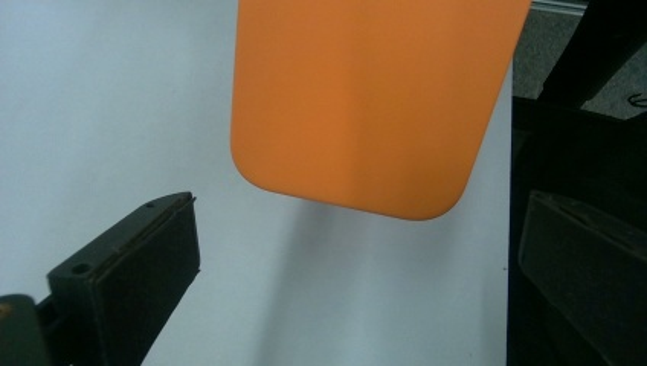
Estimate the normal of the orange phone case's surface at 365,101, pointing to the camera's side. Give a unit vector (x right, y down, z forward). x=-0.12, y=0.38, z=-0.92
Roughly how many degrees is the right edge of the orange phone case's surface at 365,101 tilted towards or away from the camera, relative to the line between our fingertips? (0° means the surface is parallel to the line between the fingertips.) Towards the camera by 7°.
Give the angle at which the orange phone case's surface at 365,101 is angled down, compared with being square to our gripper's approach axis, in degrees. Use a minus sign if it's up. 5
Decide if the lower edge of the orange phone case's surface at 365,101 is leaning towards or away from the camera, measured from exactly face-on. Away from the camera.
